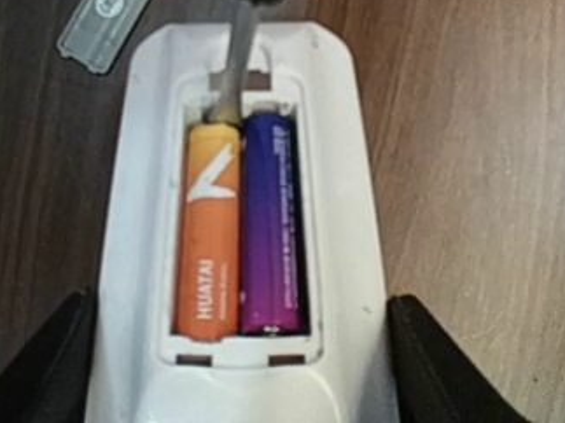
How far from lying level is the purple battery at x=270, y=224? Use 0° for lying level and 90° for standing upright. 30 deg.
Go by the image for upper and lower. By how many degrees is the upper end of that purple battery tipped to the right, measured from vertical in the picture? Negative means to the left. -1
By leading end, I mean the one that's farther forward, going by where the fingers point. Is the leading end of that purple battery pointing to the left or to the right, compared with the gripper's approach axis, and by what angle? 1 deg to the right.
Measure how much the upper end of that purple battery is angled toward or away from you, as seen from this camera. 26 deg away from me.
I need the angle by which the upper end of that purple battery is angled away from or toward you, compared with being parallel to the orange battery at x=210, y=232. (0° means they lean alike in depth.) 2 deg toward me.
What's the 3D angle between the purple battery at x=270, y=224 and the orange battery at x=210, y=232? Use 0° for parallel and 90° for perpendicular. 2 deg.
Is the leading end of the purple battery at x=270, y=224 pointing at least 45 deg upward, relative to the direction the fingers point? No.
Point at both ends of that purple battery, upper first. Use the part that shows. x=269, y=114 and x=271, y=334
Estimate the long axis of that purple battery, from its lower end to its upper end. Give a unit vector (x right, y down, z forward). x=-0.03, y=-0.89, z=0.45
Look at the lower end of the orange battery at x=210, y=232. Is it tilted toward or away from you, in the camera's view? Toward me.
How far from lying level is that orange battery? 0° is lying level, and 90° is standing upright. 31 deg.
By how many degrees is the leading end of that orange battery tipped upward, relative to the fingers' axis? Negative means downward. 19
